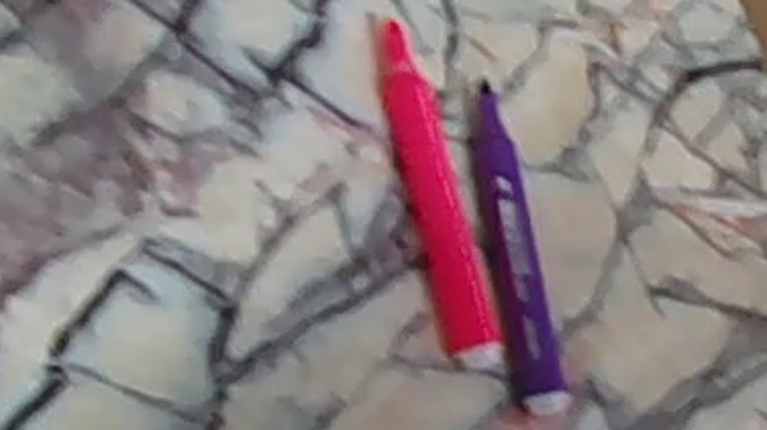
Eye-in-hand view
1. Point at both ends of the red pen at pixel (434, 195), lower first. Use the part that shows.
(485, 371) and (387, 18)
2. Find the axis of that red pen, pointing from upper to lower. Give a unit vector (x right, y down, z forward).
x=0.26, y=0.95, z=-0.17
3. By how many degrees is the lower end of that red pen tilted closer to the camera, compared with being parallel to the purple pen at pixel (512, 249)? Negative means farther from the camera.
-6
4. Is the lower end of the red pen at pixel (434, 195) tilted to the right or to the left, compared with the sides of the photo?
Right
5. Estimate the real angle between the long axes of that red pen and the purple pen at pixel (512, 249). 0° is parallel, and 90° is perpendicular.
8°
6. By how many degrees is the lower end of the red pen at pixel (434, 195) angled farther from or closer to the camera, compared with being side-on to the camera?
Closer by 10°
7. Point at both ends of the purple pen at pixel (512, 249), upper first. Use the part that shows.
(479, 85) and (546, 412)
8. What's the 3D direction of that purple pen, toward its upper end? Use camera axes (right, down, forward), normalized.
x=-0.16, y=-0.95, z=0.28
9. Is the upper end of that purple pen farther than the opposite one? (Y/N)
Y
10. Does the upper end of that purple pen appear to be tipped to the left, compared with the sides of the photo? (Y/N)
Y
